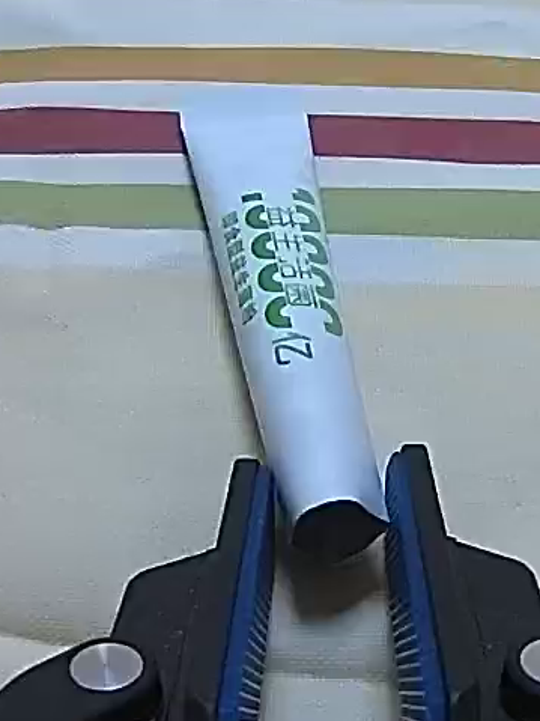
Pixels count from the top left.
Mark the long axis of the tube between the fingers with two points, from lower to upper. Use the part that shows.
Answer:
[344, 560] and [237, 96]
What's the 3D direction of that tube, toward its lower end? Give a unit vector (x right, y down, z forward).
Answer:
[0.16, 0.78, -0.61]
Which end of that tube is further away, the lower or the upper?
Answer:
upper
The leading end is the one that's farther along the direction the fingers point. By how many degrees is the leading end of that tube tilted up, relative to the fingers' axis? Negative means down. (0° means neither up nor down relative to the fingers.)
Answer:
31
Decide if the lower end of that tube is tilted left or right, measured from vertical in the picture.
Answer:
right
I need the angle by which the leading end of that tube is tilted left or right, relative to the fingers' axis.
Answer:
left by 13 degrees
